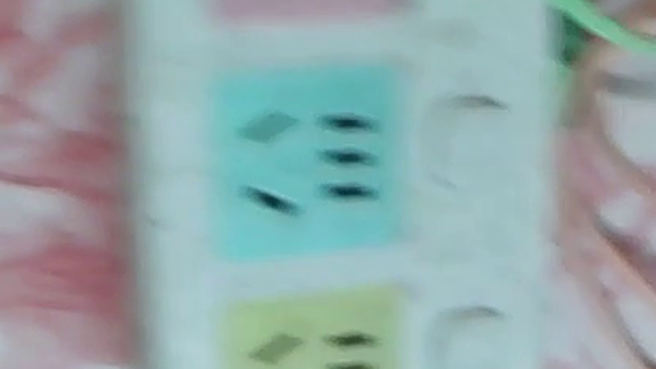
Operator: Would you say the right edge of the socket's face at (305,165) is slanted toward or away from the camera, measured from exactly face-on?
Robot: Away from the camera
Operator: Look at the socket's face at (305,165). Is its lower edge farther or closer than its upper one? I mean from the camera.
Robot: Farther
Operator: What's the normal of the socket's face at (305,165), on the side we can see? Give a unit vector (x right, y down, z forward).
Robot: [0.32, 0.26, -0.91]
